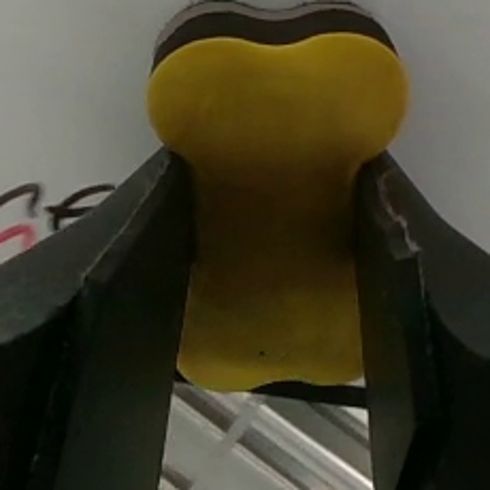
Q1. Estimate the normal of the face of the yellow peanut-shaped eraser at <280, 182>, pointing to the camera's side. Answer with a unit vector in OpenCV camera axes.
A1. (0.04, 0.64, -0.76)

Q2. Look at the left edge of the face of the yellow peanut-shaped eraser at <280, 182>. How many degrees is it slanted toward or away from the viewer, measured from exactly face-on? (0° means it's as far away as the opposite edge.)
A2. 5 degrees toward the viewer.

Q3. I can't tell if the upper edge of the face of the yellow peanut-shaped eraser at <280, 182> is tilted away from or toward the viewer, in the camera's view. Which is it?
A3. Toward the viewer.

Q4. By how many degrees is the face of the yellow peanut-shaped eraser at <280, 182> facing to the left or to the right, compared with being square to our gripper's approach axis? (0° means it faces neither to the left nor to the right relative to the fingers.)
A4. 7 degrees to the right.

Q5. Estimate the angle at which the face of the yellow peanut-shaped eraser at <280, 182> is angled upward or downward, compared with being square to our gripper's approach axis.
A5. 22 degrees upward.

